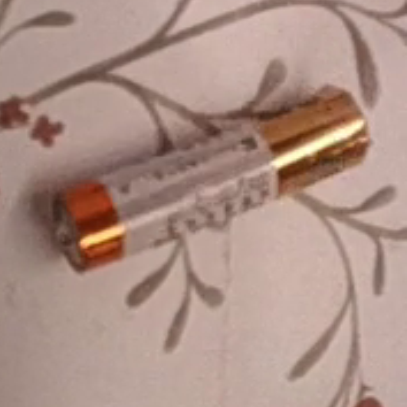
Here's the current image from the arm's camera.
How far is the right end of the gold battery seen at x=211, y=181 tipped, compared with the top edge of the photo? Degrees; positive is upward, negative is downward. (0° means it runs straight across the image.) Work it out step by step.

Ends: right x=363, y=117; left x=57, y=238
Result: 21

